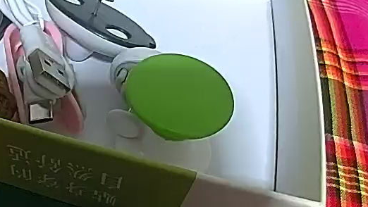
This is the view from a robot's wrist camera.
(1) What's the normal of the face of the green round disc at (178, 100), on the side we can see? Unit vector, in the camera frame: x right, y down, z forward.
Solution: x=0.27, y=-0.63, z=-0.73
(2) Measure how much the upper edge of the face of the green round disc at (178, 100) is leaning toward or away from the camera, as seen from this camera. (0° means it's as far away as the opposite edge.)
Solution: 41 deg away
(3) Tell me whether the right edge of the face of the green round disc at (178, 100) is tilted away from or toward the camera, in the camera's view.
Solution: Away
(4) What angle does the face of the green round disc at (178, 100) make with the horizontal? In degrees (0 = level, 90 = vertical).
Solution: 3 deg
